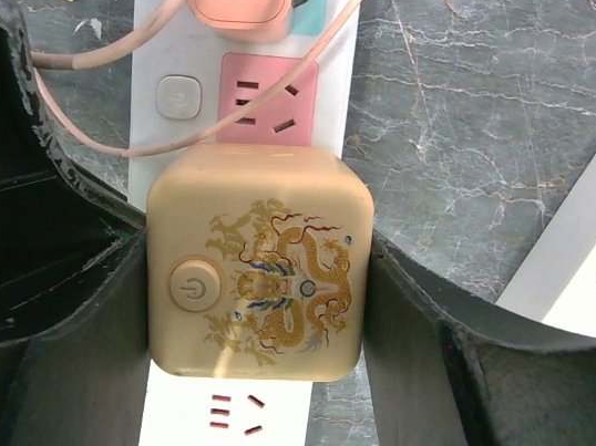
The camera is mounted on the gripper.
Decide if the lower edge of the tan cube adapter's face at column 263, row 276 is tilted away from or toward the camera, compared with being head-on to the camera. Away.
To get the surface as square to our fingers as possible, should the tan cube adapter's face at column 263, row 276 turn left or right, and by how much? Turn it left by 1 degree.
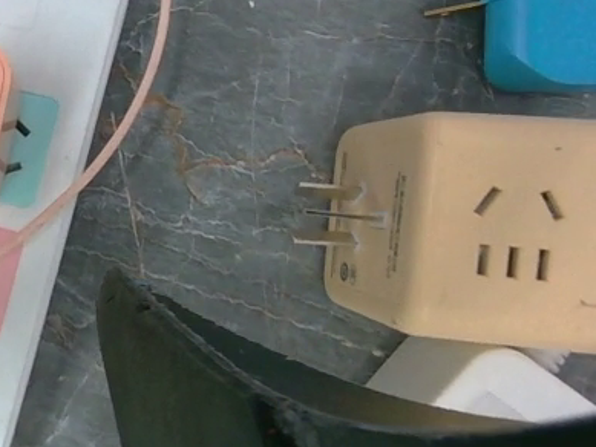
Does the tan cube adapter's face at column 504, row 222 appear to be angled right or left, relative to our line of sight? Right.
